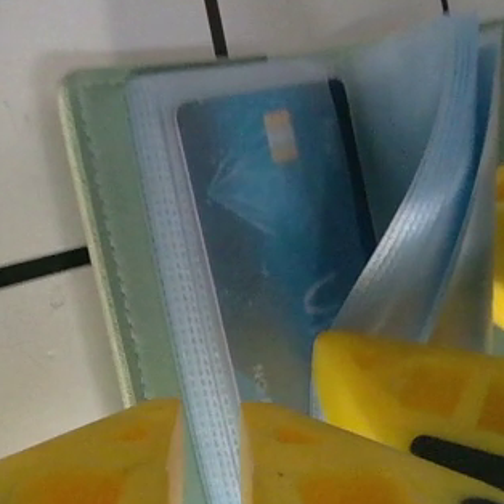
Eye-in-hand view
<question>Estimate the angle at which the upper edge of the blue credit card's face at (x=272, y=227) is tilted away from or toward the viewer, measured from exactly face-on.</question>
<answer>4° away</answer>
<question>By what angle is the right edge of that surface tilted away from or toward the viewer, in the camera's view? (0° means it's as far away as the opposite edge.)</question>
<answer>41° away</answer>
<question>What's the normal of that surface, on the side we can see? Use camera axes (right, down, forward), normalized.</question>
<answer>[0.63, -0.02, -0.78]</answer>
